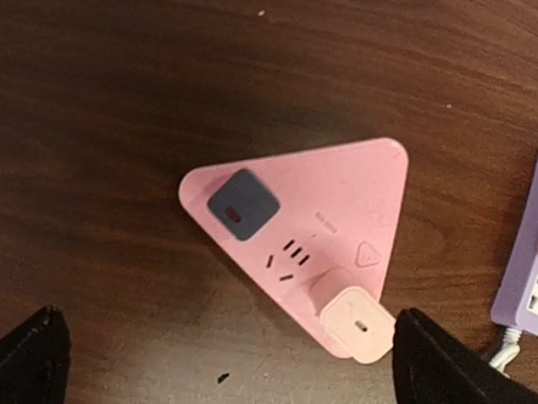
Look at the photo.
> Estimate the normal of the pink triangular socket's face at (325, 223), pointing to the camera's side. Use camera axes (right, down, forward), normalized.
x=0.04, y=0.06, z=-1.00
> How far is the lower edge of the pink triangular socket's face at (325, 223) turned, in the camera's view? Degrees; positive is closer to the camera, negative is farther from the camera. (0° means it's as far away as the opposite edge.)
-7
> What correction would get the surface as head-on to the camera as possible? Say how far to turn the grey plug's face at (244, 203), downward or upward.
Turn it 4 deg up
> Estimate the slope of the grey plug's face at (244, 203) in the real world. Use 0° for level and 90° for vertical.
12 deg
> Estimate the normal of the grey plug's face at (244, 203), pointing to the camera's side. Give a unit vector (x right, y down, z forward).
x=0.01, y=0.07, z=-1.00
